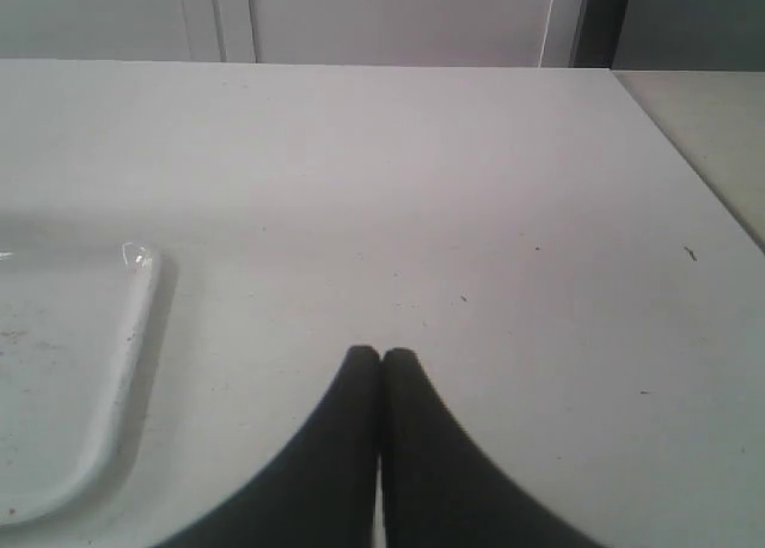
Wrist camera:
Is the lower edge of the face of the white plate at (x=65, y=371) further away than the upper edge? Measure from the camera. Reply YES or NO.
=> NO
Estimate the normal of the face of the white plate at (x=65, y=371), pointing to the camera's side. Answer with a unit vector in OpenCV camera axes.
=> x=0.01, y=-0.76, z=-0.65
